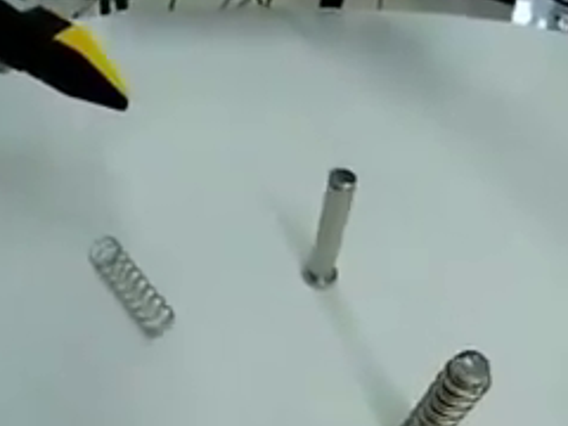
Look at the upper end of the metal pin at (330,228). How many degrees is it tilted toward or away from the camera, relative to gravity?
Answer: toward the camera by 2 degrees
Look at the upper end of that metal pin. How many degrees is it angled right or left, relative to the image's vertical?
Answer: right by 14 degrees
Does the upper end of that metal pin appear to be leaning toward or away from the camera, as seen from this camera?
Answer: toward the camera
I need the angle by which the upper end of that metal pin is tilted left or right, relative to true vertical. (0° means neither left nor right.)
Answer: left by 1 degree
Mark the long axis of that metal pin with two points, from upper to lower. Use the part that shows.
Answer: (345,168) and (316,287)
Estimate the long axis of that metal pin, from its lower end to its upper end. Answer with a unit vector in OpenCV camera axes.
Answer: x=0.11, y=-0.75, z=-0.66
